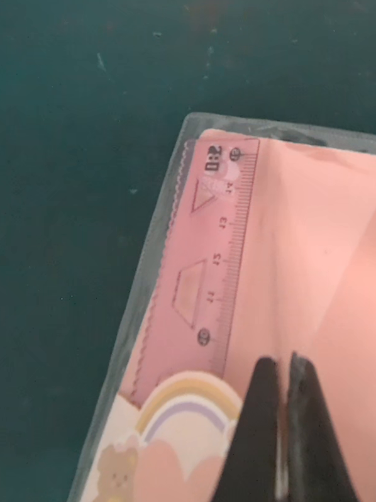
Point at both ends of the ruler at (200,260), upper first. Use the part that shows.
(223,130) and (173,411)

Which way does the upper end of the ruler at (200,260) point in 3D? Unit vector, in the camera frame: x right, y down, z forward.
[0.18, -0.97, 0.18]

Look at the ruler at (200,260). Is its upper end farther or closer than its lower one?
Farther.

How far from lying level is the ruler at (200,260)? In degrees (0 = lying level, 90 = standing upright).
9 deg.

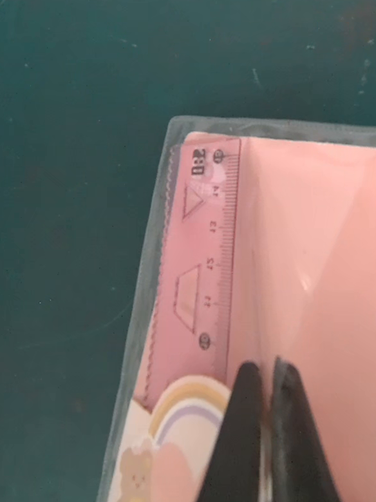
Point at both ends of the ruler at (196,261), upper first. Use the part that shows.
(210,134) and (180,408)

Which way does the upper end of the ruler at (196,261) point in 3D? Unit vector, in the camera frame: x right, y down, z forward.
[0.10, -0.99, 0.10]

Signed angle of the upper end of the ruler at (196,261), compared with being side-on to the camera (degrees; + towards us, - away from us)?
-5

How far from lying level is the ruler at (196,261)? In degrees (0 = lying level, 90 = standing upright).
6 deg.

